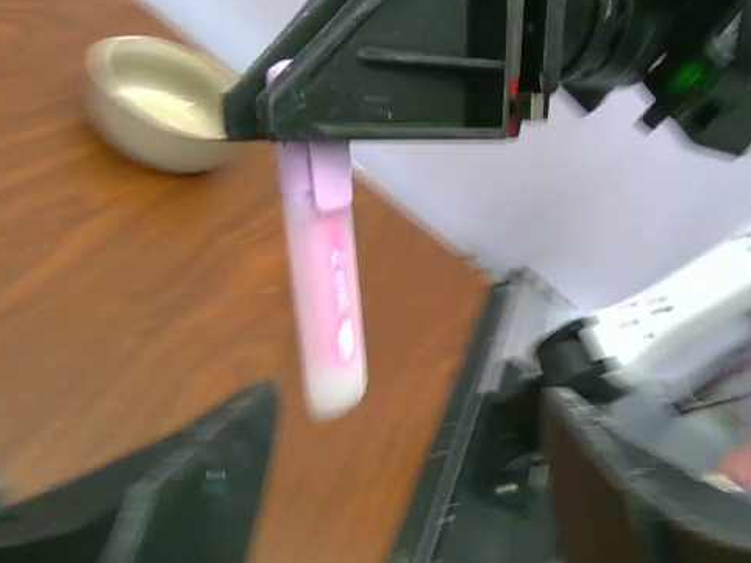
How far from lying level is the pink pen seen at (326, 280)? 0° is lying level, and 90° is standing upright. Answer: 48 degrees
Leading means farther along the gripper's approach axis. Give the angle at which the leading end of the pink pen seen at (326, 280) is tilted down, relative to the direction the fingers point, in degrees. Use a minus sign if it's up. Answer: -62
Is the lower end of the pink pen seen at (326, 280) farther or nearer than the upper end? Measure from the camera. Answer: farther
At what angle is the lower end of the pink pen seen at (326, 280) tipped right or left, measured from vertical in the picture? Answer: 6 degrees right
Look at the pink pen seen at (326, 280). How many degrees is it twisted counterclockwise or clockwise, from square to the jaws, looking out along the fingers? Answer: 3 degrees counterclockwise
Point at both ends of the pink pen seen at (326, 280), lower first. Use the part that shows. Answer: (340, 417) and (313, 141)
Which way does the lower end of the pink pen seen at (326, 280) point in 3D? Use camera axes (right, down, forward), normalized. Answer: (0.06, 0.95, 0.32)
